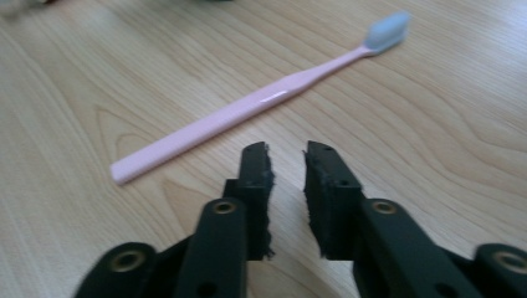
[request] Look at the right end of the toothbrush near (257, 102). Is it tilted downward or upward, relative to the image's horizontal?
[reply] up
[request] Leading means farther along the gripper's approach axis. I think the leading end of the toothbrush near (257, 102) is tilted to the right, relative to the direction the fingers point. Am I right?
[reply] yes
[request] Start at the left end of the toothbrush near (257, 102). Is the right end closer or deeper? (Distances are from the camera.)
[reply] deeper
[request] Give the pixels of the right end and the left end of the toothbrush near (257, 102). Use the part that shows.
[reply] (412, 25) and (111, 176)
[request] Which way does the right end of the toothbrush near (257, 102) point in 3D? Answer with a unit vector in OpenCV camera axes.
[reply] [0.87, -0.47, 0.15]
